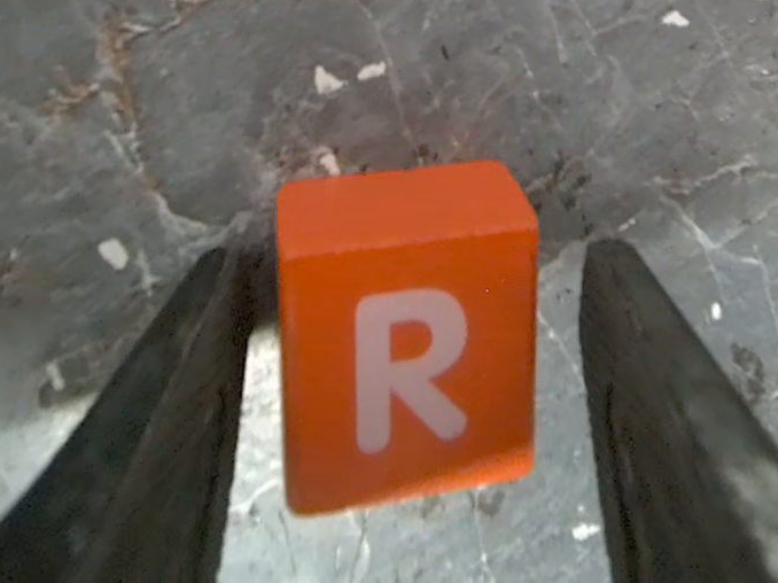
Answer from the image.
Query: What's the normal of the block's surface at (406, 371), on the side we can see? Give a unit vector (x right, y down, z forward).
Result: [0.18, 0.55, -0.82]
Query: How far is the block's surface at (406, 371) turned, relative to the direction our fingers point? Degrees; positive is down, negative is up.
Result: -21
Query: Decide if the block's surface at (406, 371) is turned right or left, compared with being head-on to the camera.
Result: right
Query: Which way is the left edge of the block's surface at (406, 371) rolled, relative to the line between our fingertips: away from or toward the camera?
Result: toward the camera
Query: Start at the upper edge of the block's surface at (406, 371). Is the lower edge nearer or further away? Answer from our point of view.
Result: further away
